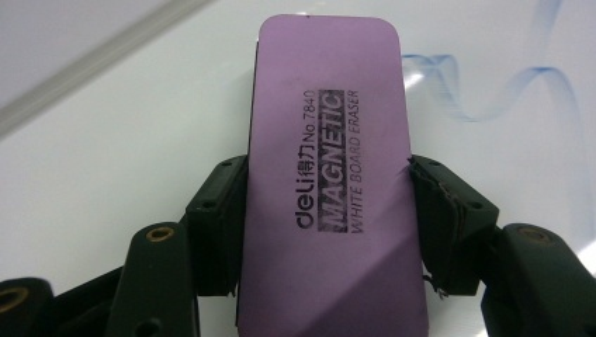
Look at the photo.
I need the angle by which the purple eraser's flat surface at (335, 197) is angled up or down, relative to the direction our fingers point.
34 degrees up

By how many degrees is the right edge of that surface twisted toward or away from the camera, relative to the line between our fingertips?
2 degrees away from the camera

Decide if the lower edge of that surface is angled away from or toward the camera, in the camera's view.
toward the camera

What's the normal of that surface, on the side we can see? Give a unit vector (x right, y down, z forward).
x=0.03, y=-0.26, z=-0.96

